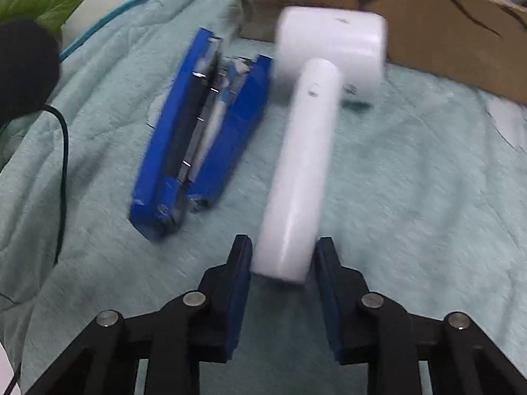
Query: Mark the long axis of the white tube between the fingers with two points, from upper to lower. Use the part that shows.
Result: (322,58) and (278,279)
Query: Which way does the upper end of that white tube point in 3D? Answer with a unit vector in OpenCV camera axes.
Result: [0.22, -0.94, 0.26]
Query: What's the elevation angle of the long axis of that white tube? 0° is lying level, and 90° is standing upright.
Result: 9 degrees.
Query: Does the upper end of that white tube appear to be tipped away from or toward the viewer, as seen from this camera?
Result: Away from the viewer.
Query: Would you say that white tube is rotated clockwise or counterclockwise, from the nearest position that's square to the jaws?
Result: Clockwise.
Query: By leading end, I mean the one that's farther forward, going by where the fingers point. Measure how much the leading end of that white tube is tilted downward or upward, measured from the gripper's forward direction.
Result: Upward by 53 degrees.
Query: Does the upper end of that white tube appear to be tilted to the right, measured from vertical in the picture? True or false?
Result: True.
